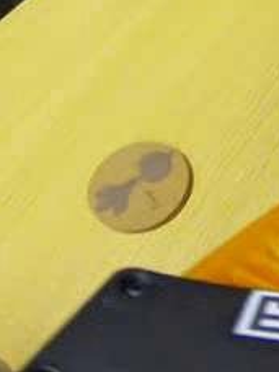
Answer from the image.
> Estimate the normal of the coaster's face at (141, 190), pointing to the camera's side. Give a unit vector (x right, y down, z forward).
x=-0.54, y=-0.47, z=-0.70
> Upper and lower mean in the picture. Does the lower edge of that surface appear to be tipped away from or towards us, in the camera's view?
towards
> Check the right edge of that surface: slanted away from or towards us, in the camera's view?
towards
